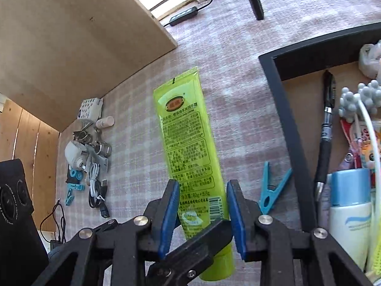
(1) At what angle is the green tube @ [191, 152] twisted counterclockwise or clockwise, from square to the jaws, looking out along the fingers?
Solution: CCW by 14°
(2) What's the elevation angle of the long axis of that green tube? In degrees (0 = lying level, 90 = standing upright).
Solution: 12°
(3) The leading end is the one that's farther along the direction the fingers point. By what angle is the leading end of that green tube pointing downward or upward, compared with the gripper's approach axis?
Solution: Up by 64°
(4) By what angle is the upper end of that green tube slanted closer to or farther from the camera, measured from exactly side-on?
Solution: Farther by 7°
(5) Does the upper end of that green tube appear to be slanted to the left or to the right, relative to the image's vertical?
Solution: Left
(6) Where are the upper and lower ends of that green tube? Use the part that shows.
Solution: [173, 70] and [210, 234]
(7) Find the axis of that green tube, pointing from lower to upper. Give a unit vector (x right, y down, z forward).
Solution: x=-0.21, y=-0.96, z=0.16
